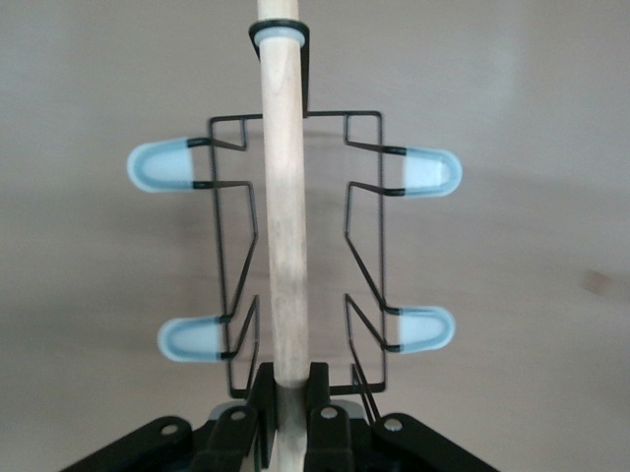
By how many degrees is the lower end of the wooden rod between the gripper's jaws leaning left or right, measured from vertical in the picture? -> 2° right
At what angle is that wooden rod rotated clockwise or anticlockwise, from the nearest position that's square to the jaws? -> 0°
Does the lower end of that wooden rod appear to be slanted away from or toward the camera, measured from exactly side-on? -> Away from the camera
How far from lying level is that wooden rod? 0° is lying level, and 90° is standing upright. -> 4°
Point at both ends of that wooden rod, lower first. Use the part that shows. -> (294, 471) and (281, 38)
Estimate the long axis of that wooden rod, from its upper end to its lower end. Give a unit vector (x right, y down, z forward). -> (0.02, 0.99, 0.11)
